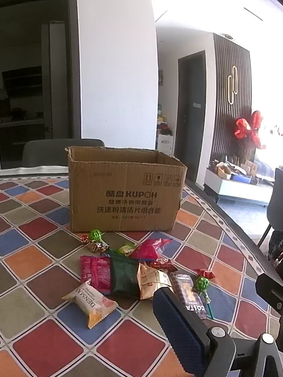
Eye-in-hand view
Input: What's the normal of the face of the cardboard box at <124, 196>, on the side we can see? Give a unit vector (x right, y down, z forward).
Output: x=0.29, y=0.40, z=-0.87
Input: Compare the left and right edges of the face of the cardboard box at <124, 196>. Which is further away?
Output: the right edge
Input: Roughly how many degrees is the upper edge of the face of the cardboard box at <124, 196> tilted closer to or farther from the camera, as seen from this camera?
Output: 26° closer to the camera
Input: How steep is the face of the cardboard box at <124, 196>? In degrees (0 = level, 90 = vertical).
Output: 89°
